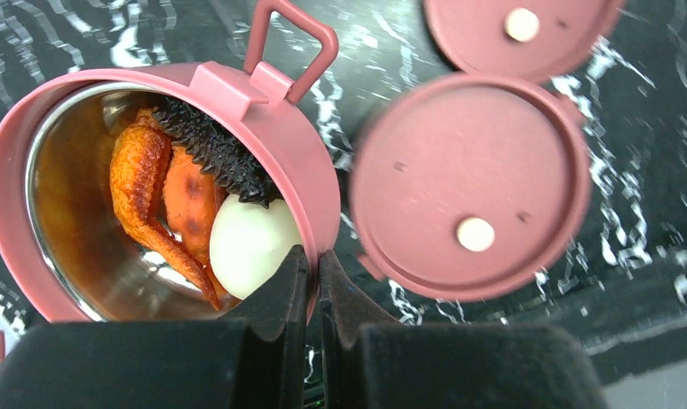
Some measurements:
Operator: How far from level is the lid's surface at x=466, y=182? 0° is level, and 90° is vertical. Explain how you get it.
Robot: Normal (right, down, forward): (0.03, 0.29, -0.96)
Up: (0.04, 0.28, -0.96)
Result: 1°
